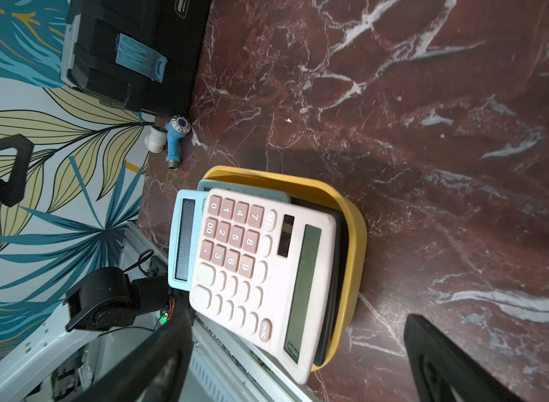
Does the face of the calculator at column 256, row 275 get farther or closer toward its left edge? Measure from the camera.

farther

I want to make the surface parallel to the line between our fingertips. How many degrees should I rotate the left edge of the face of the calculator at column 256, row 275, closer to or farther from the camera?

turn it closer to the camera by 26 degrees

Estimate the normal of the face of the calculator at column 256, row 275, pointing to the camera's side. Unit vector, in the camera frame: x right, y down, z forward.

(-0.52, -0.07, -0.85)

